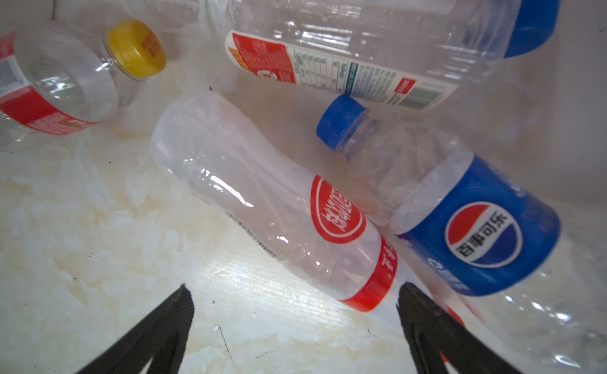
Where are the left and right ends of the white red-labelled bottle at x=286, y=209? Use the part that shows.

x=166, y=110 and x=417, y=315

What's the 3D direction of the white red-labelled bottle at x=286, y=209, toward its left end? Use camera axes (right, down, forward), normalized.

[-0.79, -0.61, -0.08]

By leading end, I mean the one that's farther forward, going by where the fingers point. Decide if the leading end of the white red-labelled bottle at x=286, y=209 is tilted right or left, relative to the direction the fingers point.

left

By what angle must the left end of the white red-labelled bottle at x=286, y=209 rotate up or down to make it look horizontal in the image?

turn it 39 deg down

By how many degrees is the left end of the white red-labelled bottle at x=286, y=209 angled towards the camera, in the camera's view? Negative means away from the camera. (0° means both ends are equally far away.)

7

